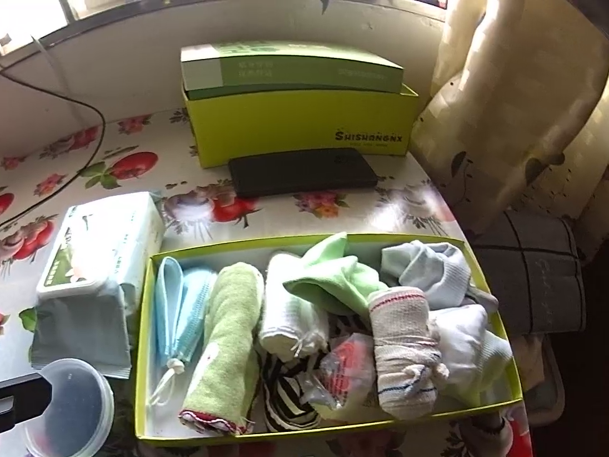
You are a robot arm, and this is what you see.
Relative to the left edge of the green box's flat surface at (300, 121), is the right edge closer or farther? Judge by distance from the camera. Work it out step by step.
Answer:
Normal (right, down, forward): x=0.24, y=0.69, z=-0.68
Result: Farther
